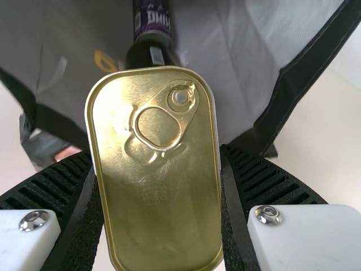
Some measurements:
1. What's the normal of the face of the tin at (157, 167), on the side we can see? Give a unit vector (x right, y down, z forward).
x=0.08, y=0.03, z=-1.00
